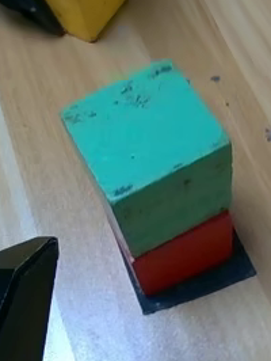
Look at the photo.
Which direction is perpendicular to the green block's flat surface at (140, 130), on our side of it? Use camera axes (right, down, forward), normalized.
x=-0.18, y=-0.57, z=-0.80
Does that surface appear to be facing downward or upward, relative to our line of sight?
Up
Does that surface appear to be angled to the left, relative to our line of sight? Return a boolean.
True
